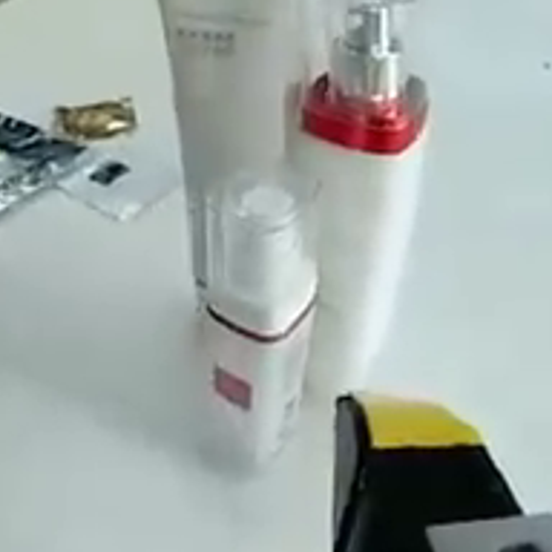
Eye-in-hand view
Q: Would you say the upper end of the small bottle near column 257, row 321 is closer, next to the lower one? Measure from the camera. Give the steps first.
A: Ends: upper column 251, row 175; lower column 253, row 467
Axis, lower to upper (right, down, forward): (-0.03, -0.81, -0.58)
Result: Yes
